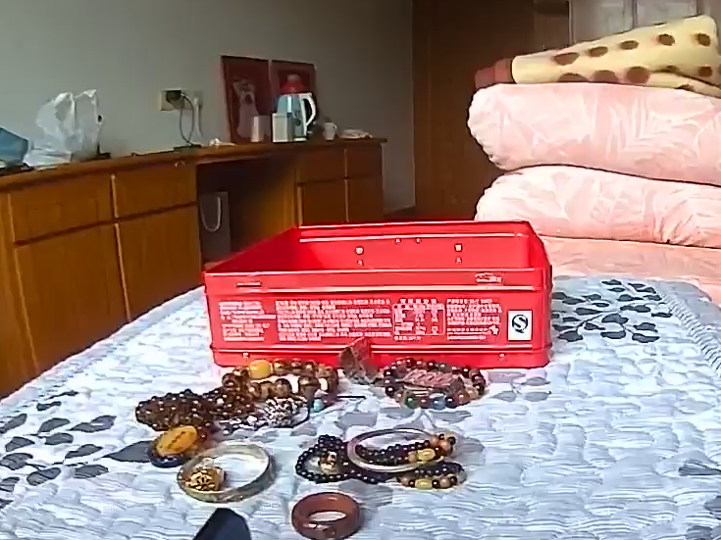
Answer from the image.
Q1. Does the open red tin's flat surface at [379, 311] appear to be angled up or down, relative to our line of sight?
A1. down

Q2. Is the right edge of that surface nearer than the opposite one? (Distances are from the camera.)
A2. yes

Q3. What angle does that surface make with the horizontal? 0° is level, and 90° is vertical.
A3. 89 degrees

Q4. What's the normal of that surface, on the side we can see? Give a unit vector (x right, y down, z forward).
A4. [-0.20, 0.19, -0.96]

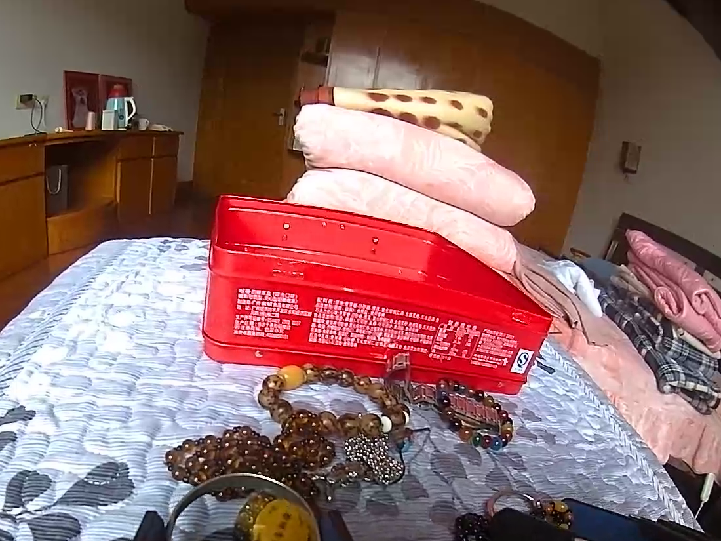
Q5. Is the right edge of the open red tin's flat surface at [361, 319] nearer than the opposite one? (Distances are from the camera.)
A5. no

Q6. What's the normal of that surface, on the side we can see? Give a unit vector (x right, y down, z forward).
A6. [0.27, 0.32, -0.91]

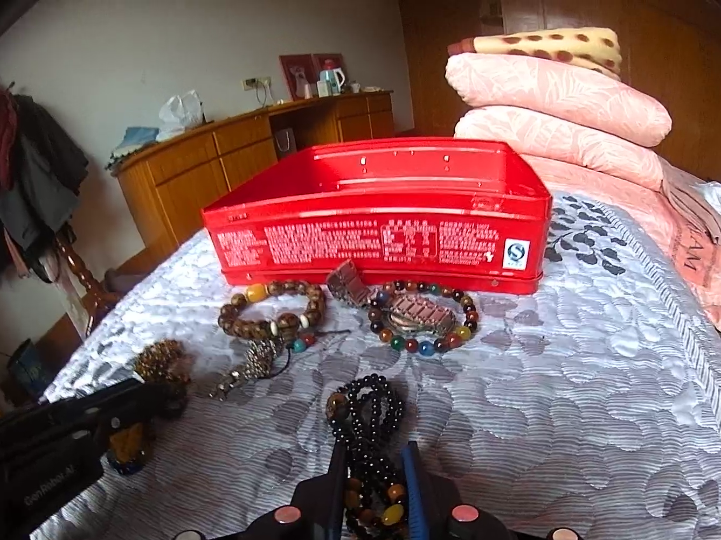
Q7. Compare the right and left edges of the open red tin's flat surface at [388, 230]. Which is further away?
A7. the left edge

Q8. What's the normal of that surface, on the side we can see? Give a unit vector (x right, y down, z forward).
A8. [-0.25, 0.51, -0.82]

